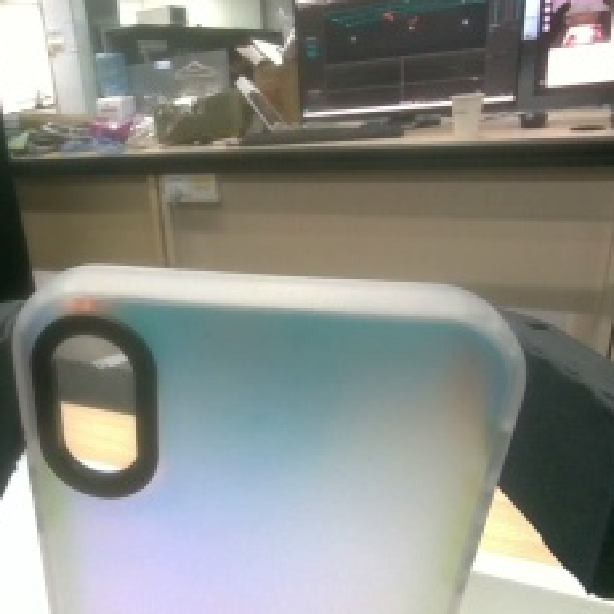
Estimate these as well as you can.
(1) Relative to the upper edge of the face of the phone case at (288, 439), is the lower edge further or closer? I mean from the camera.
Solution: Further.
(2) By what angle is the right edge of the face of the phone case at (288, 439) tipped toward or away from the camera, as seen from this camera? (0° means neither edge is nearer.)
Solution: 5 degrees away from the camera.
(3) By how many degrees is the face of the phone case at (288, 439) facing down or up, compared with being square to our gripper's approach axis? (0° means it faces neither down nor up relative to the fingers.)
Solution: 4 degrees down.
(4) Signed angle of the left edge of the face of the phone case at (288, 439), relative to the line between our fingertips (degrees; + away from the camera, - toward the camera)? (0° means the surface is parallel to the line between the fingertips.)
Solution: 4
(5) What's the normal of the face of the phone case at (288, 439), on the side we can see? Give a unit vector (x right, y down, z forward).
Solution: (0.11, 0.39, -0.92)
